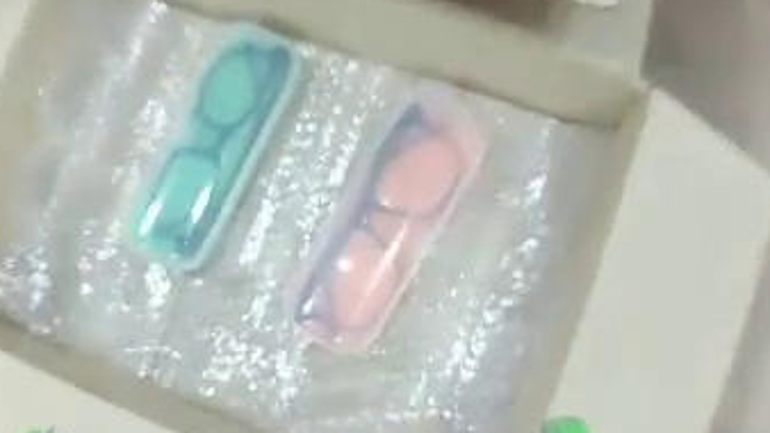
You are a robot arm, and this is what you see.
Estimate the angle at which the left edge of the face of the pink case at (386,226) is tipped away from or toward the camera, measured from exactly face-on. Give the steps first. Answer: Normal (right, down, forward): (-0.10, -0.16, -0.98)
Result: Away by 6°.
